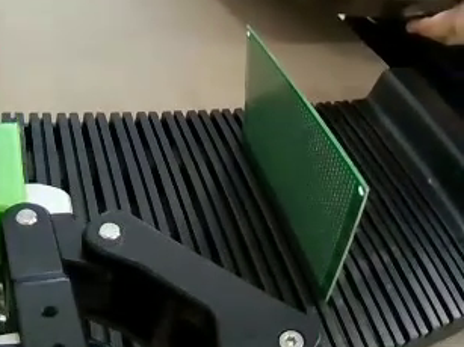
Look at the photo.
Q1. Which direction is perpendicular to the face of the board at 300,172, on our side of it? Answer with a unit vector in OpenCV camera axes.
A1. x=-0.94, y=0.23, z=-0.27

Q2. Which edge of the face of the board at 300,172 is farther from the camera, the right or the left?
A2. the left edge

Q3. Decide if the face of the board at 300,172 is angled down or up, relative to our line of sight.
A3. down

